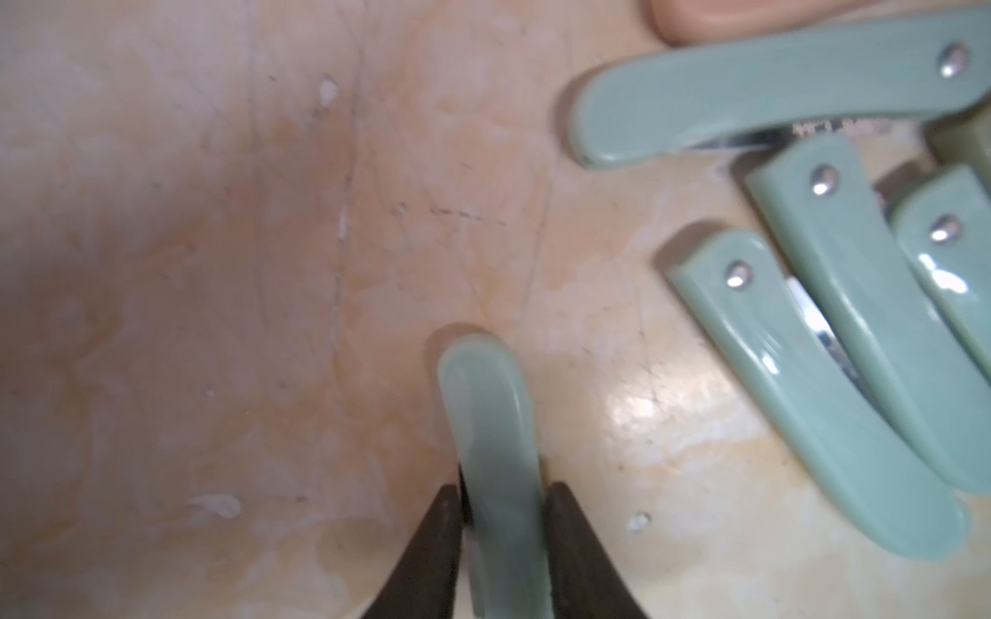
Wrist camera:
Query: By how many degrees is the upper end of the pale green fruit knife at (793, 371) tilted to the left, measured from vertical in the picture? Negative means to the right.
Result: 35
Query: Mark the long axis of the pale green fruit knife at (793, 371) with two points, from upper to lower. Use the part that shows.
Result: (703, 242) and (925, 559)
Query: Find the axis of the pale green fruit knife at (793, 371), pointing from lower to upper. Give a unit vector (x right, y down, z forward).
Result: [-0.61, -0.79, -0.03]
